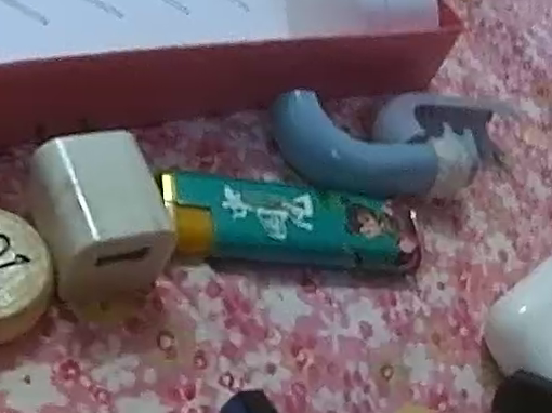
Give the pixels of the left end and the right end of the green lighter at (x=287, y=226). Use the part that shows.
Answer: (x=151, y=213) and (x=421, y=241)
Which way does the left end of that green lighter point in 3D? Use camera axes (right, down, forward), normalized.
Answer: x=-0.90, y=-0.10, z=-0.42
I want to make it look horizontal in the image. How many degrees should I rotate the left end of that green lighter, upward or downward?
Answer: turn it downward by 6°
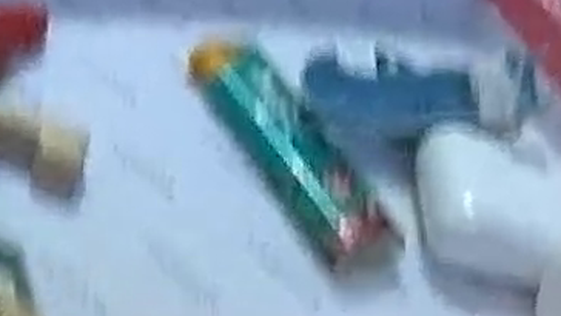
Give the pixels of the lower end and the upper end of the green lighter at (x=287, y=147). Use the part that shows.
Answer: (x=364, y=258) and (x=206, y=39)
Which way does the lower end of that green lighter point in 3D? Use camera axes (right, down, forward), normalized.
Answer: x=0.50, y=0.69, z=-0.52
